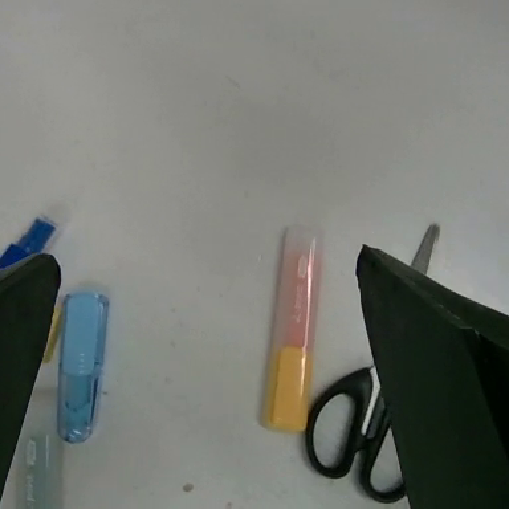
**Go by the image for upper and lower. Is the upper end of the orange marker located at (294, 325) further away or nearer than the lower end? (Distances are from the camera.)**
further away

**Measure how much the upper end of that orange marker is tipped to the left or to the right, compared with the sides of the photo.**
6 degrees to the right

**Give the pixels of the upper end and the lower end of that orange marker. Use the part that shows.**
(305, 227) and (282, 430)

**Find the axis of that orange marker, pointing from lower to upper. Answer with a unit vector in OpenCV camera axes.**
[0.14, -0.94, 0.30]

